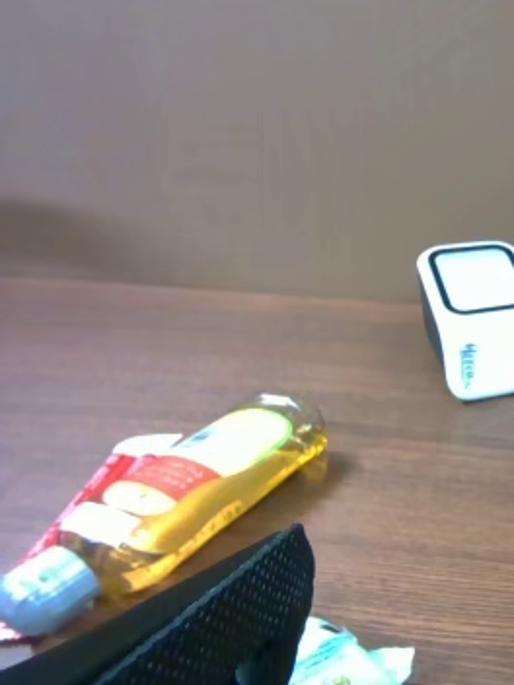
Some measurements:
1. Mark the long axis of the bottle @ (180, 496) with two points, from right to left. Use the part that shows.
(313, 405) and (0, 619)
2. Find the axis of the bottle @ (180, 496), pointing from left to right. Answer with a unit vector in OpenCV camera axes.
(0.73, -0.44, 0.53)
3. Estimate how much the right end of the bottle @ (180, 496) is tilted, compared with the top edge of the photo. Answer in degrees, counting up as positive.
34
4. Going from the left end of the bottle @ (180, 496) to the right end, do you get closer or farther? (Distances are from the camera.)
farther
